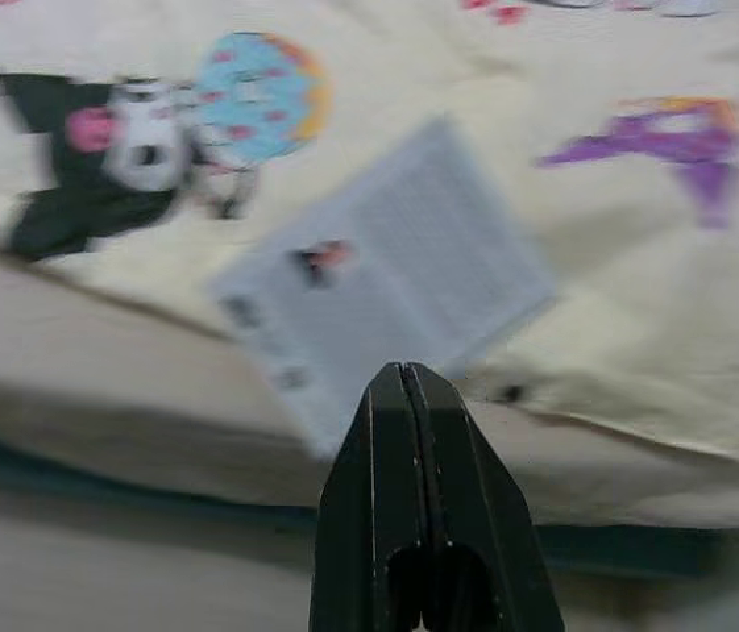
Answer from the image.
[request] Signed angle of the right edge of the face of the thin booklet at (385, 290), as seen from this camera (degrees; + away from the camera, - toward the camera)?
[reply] 4
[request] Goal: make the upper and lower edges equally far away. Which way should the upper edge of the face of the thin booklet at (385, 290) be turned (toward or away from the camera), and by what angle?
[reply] Turn it toward the camera by 2 degrees.
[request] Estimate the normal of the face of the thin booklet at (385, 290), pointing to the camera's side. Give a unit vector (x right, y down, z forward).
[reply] (0.04, 0.00, -1.00)
